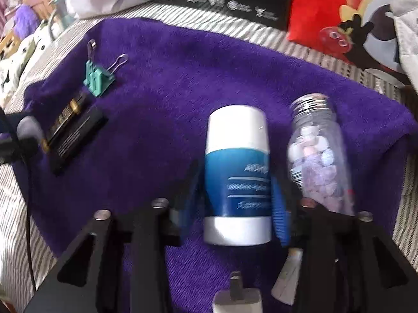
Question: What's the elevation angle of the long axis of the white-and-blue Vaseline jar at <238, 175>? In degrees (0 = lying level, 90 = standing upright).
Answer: 1°.

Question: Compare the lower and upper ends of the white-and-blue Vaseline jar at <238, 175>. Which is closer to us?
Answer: Lower.

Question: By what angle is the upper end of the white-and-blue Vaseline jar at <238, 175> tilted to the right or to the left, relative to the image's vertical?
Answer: 0°.

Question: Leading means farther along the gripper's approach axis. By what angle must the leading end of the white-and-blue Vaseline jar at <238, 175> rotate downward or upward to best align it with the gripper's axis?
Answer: Turn it 45° down.

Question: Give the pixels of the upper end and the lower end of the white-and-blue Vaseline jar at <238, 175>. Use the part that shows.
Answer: <238, 105> and <237, 245>

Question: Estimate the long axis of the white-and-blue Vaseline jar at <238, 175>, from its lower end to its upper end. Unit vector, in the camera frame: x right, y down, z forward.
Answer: [0.06, -0.95, 0.31]

